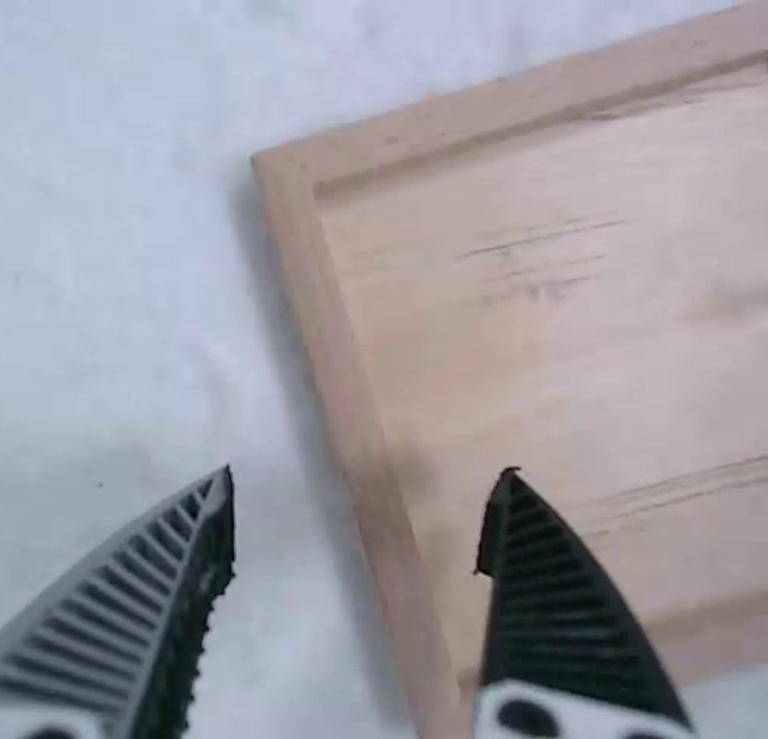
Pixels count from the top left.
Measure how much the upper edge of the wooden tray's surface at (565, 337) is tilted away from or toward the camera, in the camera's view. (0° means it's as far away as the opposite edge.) 4 degrees away
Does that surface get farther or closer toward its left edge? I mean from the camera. closer
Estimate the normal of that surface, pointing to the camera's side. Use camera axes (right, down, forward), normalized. [0.14, -0.02, -0.99]
